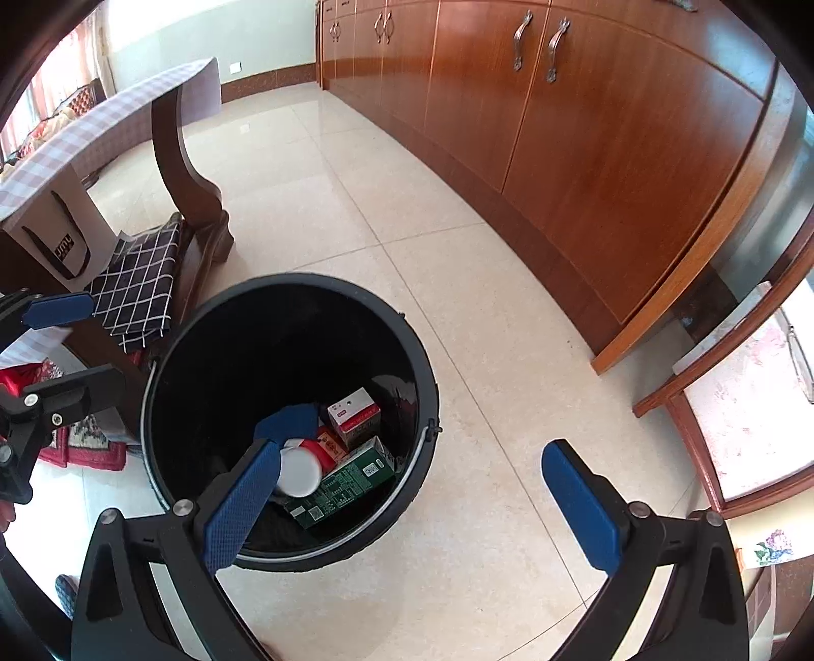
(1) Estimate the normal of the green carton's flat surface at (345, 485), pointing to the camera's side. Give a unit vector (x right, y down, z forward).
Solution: [0.00, -0.10, -0.99]
